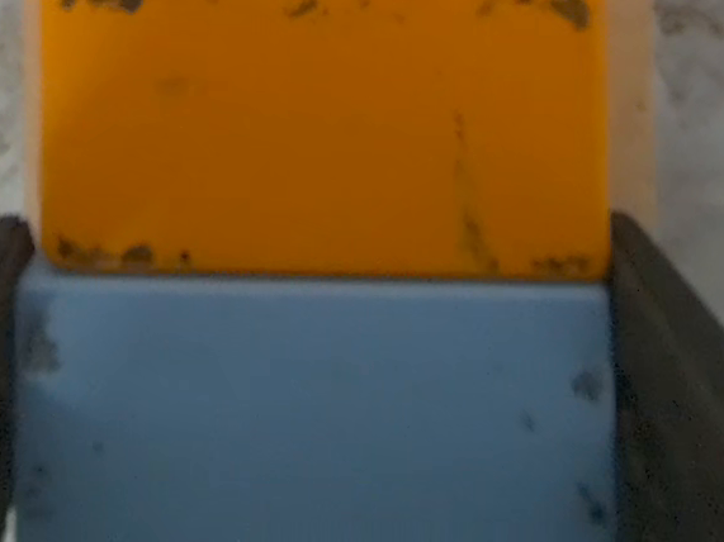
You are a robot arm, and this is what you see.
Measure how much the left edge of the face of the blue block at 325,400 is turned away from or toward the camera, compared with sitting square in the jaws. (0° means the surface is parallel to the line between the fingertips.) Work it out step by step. Normal (right, down, forward): [0.02, 0.44, -0.90]
Line between the fingertips: [1.00, -0.02, 0.06]
Result: 2 degrees away
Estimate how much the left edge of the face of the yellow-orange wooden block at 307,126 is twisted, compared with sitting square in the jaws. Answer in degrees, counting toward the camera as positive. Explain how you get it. Normal (right, down, forward): [0.00, 0.46, -0.89]
Line between the fingertips: [1.00, -0.02, 0.06]
Result: -4
